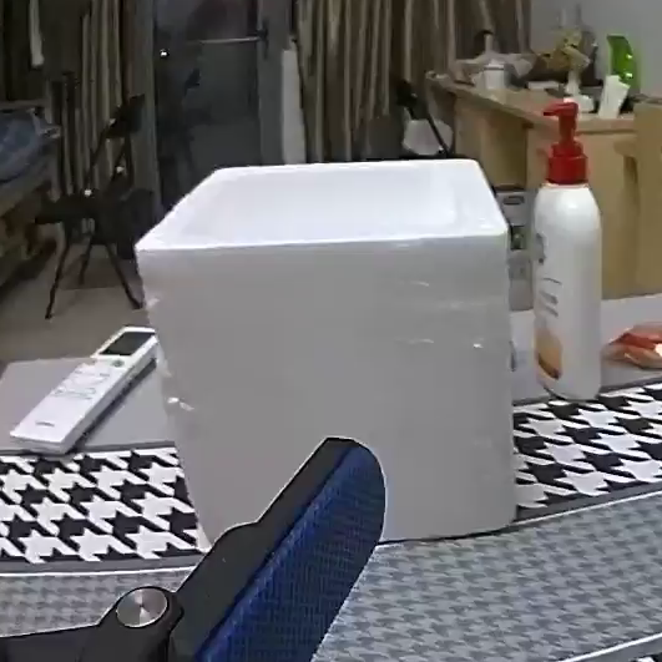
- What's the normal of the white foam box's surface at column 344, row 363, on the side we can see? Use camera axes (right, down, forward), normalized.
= x=-0.09, y=0.39, z=-0.92
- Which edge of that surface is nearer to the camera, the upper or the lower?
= Upper
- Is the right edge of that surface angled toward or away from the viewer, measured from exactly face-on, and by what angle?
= Toward by 4 degrees
